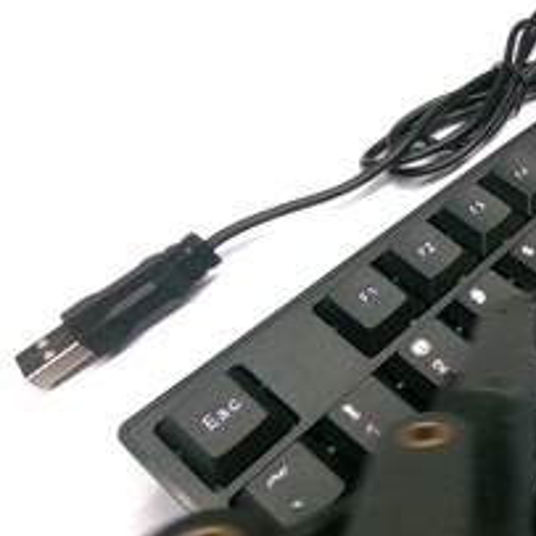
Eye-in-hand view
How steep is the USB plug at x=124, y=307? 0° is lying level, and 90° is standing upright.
6°
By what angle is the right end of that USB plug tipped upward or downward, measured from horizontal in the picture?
up by 37°
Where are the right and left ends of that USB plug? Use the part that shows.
x=206, y=245 and x=28, y=379
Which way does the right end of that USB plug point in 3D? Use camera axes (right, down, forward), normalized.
x=0.72, y=-0.67, z=0.18
